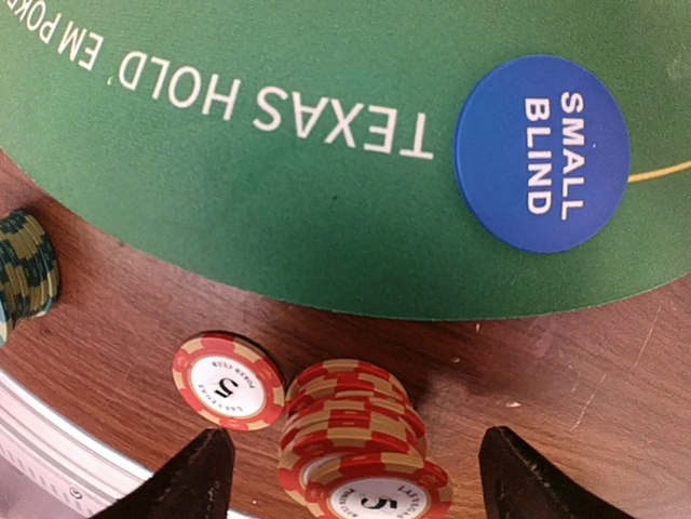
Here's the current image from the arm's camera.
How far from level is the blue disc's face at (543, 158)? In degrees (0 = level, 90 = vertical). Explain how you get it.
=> Normal (right, down, forward): (-0.09, 0.34, -0.94)
Up: (-0.08, 0.37, -0.93)
Result: 2 degrees
